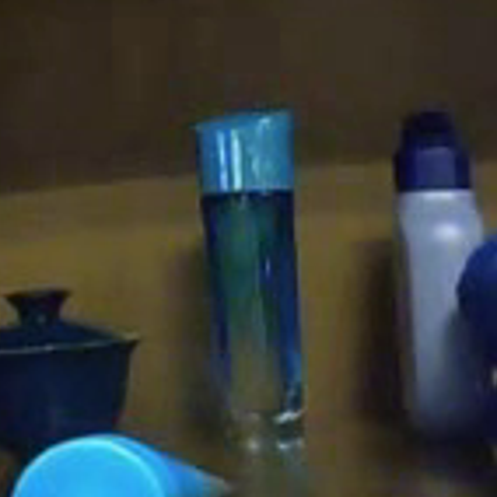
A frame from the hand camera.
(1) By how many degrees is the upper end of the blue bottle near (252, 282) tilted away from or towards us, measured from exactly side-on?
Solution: 7 deg towards us.
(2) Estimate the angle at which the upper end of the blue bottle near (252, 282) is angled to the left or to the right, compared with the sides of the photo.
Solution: 3 deg to the left.
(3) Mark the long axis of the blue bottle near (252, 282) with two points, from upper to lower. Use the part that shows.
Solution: (242, 110) and (261, 454)
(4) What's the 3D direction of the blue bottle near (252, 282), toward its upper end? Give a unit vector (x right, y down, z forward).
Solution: (-0.05, -1.00, -0.09)
